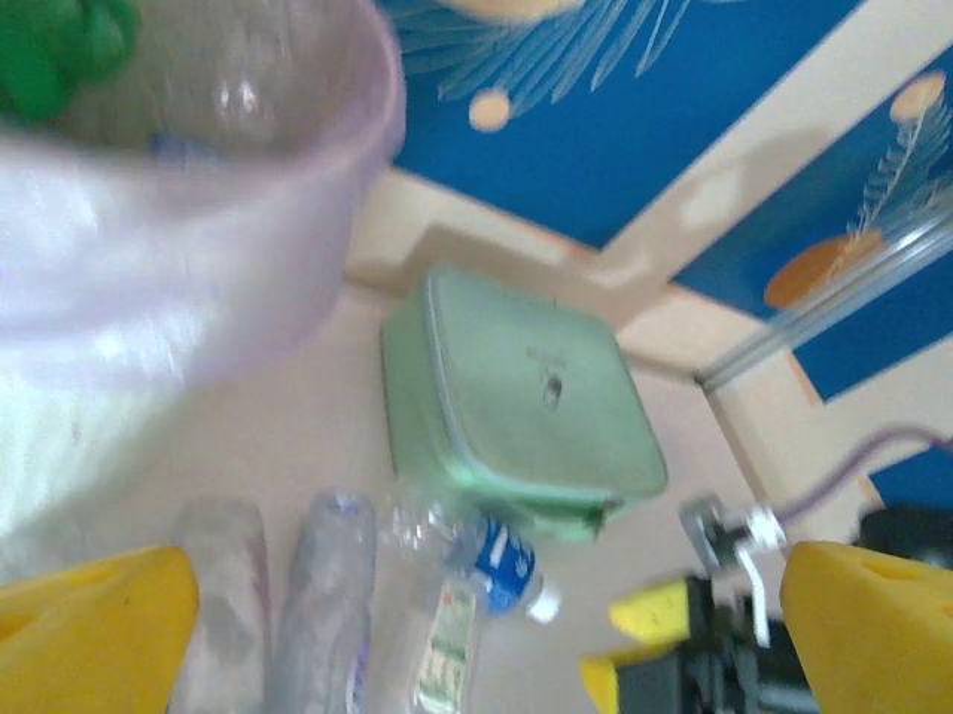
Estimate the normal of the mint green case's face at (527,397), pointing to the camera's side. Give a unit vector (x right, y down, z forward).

x=0.57, y=-0.54, z=-0.63

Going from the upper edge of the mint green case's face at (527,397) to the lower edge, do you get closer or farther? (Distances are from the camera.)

closer

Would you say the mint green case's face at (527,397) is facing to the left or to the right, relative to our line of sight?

to the right

